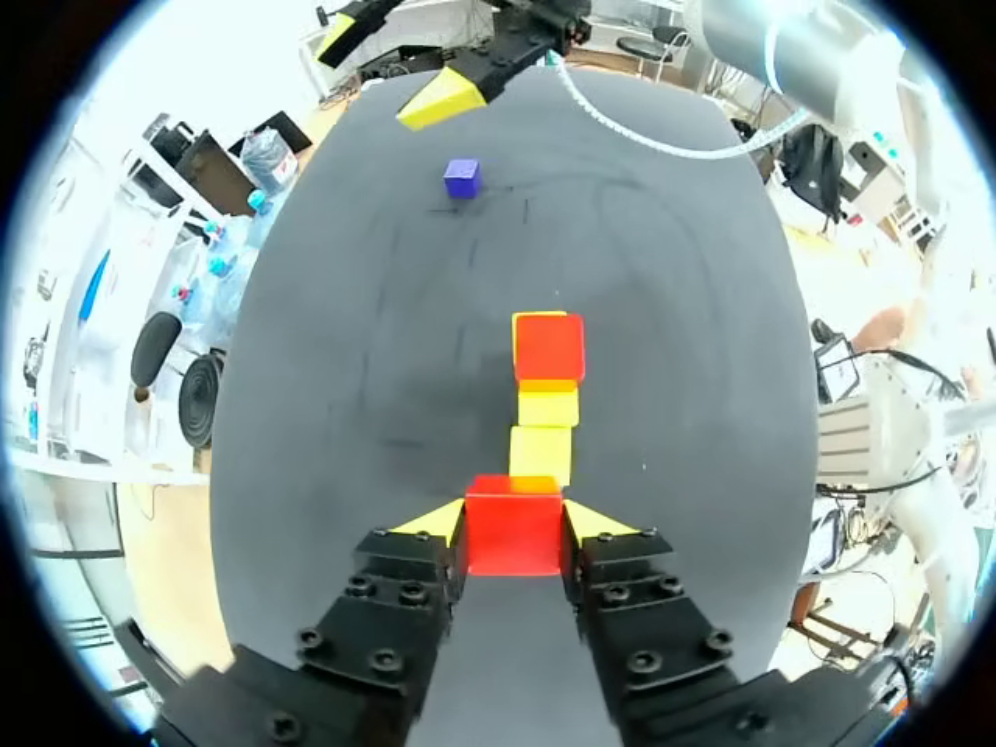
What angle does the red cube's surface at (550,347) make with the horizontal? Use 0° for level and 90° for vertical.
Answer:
1°
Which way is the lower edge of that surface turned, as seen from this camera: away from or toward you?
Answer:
toward
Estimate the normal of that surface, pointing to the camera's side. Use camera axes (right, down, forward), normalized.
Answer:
(-0.10, -0.23, -0.97)
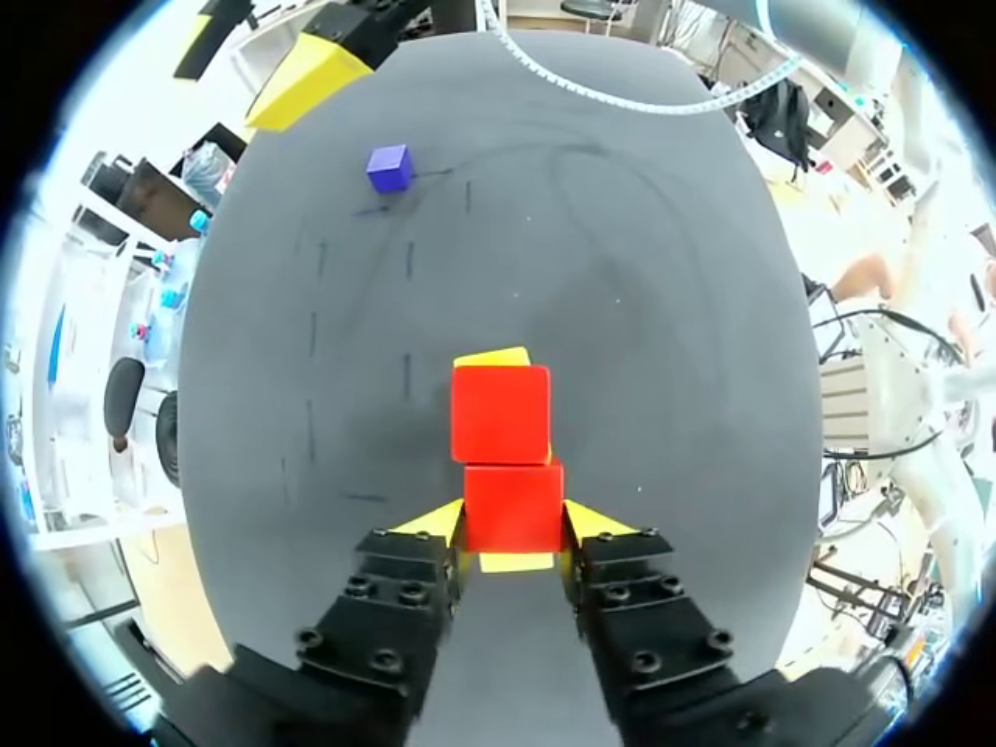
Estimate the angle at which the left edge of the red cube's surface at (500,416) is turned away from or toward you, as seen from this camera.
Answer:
away by 3°
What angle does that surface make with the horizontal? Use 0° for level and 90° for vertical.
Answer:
2°
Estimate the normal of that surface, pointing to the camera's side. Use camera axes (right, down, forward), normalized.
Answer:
(-0.06, -0.12, -0.99)
